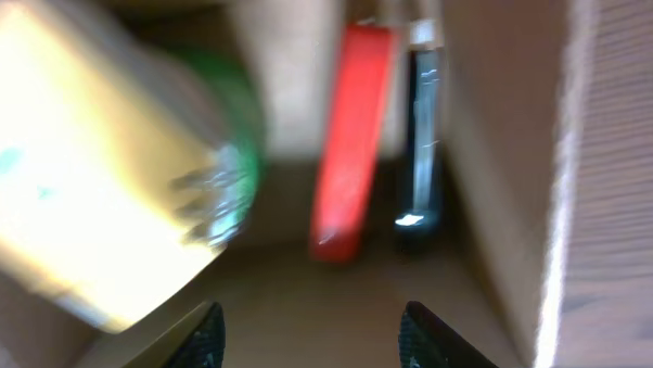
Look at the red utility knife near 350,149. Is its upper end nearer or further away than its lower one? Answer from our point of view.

Nearer.

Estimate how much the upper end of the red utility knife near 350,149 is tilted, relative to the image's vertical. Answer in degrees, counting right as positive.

11

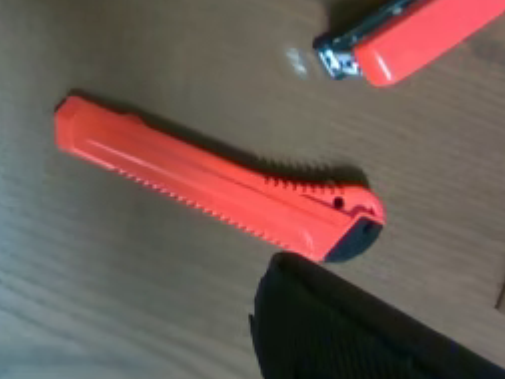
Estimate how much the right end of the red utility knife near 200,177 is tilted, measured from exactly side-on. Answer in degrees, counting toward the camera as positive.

-22

